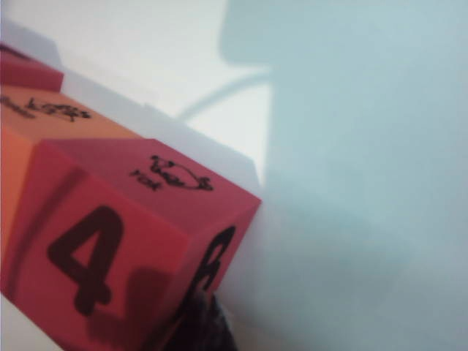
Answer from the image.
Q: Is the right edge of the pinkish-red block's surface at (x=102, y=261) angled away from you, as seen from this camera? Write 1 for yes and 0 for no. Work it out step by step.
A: Normal (right, down, forward): (-0.37, 0.09, -0.92)
Result: 0
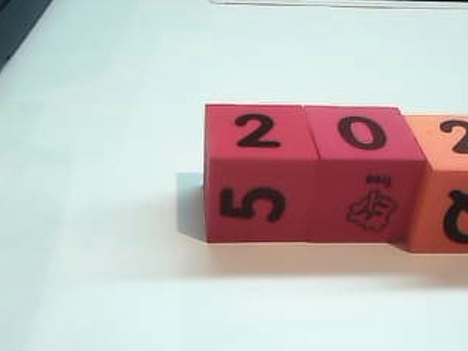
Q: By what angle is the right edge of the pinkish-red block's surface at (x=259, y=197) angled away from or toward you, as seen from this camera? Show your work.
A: Normal (right, down, forward): (0.06, 0.58, -0.81)
Result: 7° away from me
